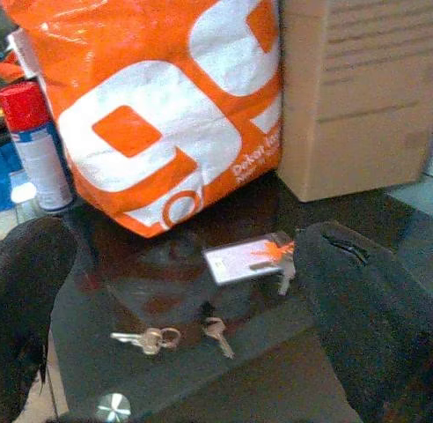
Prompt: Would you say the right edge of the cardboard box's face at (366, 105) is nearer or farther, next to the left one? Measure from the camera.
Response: farther

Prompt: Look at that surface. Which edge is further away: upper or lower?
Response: lower

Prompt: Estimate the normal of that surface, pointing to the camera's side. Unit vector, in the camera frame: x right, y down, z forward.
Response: (0.26, 0.59, -0.76)

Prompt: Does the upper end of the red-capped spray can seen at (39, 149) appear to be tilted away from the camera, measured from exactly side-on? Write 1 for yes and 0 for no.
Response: 0

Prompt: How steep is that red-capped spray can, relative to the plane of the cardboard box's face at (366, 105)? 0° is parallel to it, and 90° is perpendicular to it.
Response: 1°

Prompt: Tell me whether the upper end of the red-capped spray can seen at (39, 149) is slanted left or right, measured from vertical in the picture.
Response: left

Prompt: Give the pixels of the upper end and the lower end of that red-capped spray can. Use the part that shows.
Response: (14, 84) and (62, 208)

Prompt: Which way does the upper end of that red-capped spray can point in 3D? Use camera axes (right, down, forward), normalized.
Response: (-0.06, -0.79, -0.61)

